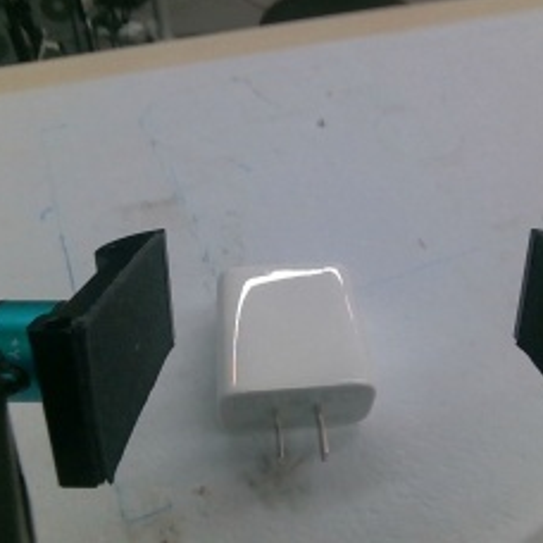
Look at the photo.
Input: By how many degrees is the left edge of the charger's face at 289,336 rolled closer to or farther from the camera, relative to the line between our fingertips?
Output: 3° closer
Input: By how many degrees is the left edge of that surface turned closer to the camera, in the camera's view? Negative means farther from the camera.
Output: 2
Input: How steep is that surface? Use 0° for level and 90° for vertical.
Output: 3°
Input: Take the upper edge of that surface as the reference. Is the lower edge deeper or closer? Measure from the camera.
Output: closer
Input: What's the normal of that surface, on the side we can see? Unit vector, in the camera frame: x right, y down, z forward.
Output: [0.00, -0.69, -0.72]
